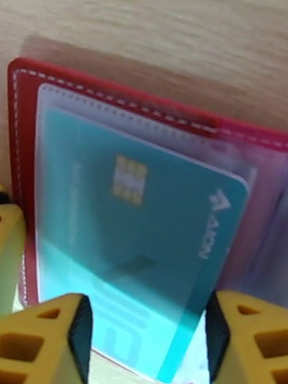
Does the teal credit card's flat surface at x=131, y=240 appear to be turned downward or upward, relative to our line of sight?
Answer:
down
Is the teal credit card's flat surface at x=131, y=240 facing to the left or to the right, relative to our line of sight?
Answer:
left
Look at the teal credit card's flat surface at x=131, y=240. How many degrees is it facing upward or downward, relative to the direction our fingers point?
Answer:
up by 11 degrees
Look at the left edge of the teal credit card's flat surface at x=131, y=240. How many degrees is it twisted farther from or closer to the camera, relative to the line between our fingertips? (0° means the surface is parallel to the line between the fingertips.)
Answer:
farther by 27 degrees
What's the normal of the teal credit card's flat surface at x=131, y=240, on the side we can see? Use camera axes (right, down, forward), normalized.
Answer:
[-0.45, 0.41, -0.79]
